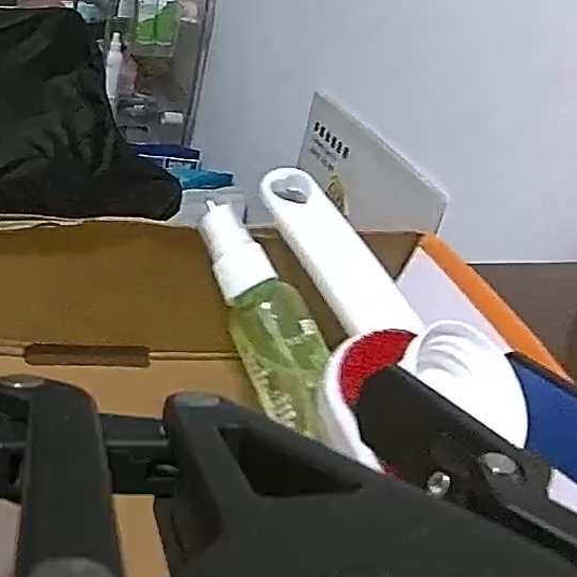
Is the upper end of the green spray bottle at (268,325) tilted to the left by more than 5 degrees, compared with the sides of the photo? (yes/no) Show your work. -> Ends: upper (211,202); lower (318,451)
Result: Yes
